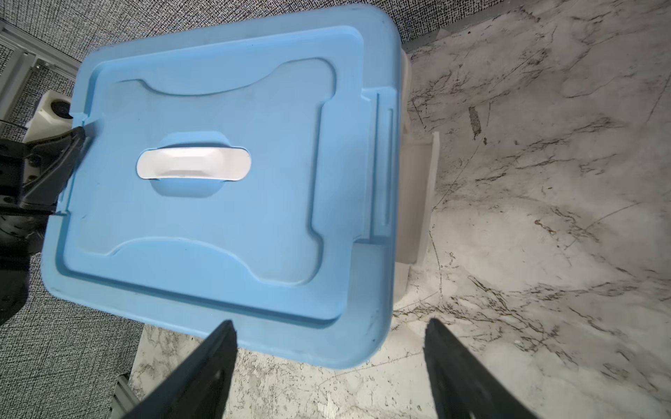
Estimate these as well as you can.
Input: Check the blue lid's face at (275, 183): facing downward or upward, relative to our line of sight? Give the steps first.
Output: Normal (right, down, forward): [-0.28, -0.12, -0.95]
Result: up
